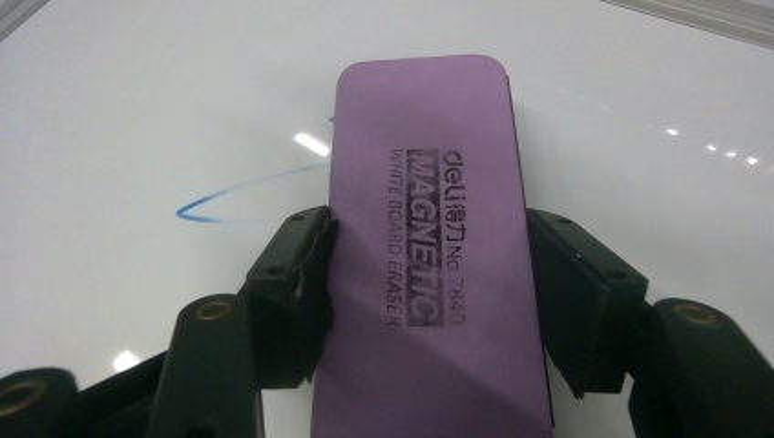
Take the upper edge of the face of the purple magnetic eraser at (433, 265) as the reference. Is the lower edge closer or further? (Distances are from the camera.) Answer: Closer
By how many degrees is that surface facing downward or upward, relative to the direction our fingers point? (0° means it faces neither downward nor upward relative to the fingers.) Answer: Up by 35°
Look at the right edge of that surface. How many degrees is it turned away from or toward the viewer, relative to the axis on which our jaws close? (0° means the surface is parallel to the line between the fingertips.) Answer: Toward by 5°
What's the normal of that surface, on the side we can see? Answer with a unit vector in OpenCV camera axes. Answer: x=-0.09, y=-0.29, z=-0.95
